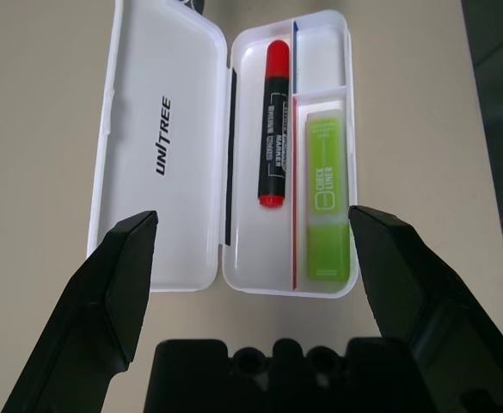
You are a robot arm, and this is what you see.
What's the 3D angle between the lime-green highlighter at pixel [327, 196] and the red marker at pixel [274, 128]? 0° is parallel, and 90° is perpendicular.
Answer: 1 degree
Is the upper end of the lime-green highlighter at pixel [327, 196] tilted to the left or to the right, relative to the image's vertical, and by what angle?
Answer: to the left by 1 degree
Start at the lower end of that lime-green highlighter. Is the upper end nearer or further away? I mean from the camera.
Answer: further away
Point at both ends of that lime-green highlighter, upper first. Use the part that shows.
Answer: [326, 110] and [329, 280]
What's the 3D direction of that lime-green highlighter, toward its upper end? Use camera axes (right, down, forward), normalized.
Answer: [0.03, -0.98, 0.22]
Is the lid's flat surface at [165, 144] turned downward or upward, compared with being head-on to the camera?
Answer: upward
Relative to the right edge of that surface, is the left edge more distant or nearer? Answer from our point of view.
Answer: nearer
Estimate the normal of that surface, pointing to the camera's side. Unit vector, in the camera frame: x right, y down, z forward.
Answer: [0.69, -0.12, -0.71]
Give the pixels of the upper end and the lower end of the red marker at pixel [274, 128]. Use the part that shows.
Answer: [277, 40] and [271, 207]
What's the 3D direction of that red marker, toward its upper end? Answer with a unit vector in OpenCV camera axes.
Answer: [0.05, -0.98, 0.21]
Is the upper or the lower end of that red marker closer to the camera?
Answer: the lower end
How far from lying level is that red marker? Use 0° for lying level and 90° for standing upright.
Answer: 1 degree
